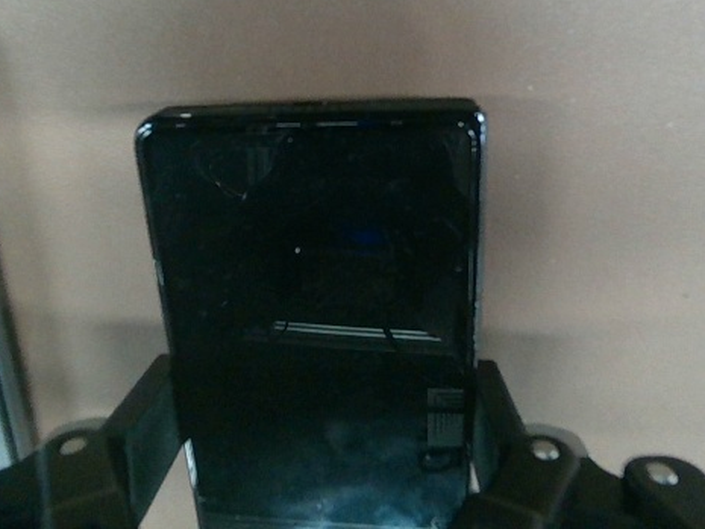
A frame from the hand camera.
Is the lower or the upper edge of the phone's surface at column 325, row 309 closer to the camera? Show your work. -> Normal (right, down, forward): (-0.09, 0.42, -0.90)
Result: The upper edge
